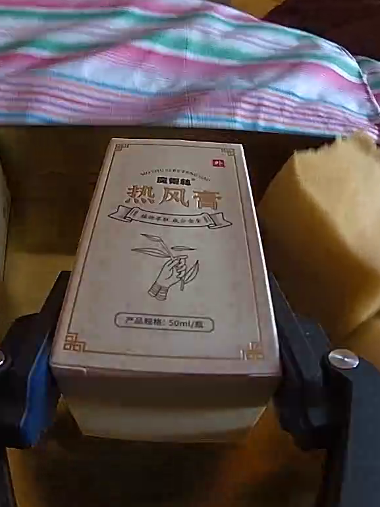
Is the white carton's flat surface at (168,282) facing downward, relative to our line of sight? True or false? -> false
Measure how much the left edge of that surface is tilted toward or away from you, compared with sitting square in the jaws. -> 0°
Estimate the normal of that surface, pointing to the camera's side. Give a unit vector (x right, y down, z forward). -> x=0.05, y=-0.64, z=-0.76
